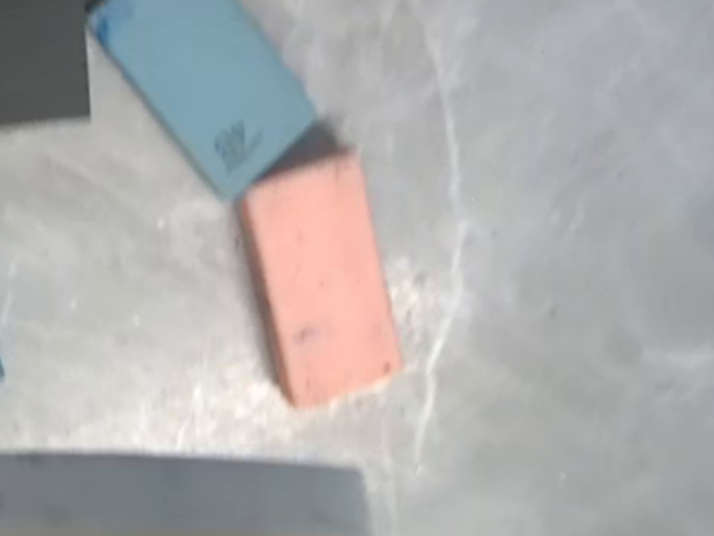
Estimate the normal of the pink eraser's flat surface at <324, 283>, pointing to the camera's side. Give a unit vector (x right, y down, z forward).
x=0.41, y=0.27, z=-0.87
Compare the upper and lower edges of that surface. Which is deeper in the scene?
Lower.
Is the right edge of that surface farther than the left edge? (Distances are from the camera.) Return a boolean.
True
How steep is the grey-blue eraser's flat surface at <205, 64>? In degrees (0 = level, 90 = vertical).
1°.
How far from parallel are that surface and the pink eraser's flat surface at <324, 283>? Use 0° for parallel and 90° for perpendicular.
1°.
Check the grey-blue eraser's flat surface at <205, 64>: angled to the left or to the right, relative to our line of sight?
Right.
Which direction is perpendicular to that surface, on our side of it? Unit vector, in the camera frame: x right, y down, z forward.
x=0.42, y=0.28, z=-0.86
